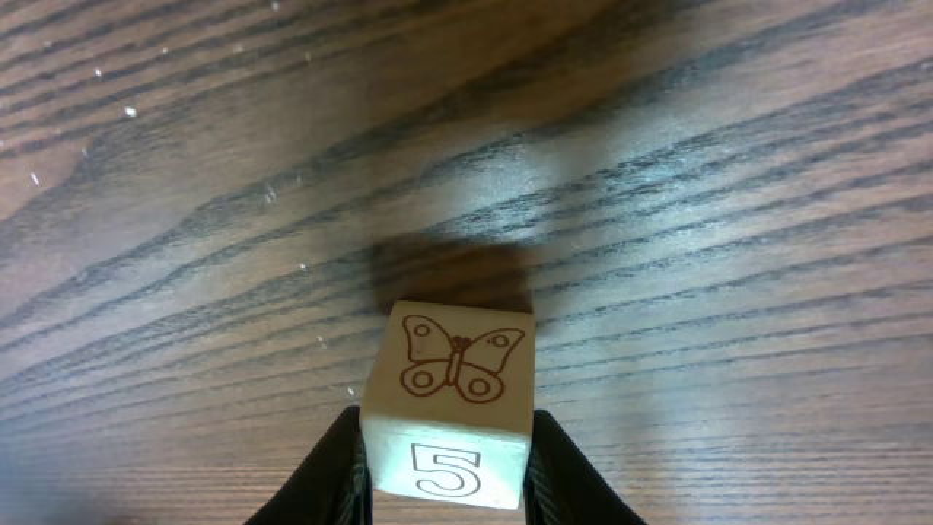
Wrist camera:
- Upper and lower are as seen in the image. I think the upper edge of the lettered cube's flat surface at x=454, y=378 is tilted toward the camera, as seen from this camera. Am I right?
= no
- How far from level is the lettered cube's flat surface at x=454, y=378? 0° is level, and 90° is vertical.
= 89°
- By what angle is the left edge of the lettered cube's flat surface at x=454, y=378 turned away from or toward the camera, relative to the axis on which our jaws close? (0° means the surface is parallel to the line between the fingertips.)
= 0°
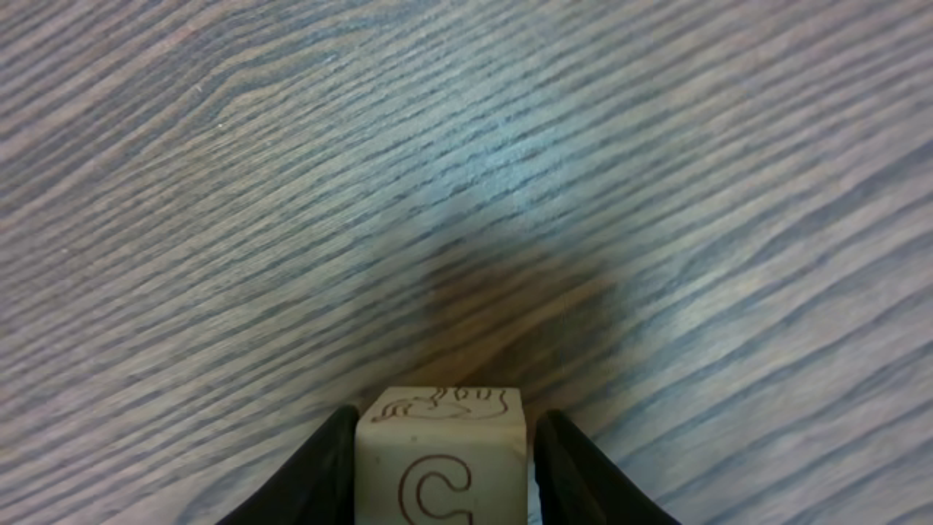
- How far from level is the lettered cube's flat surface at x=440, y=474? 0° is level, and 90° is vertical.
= 2°
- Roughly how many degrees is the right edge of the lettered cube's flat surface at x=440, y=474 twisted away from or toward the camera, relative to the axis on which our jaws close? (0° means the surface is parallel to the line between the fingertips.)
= 2° toward
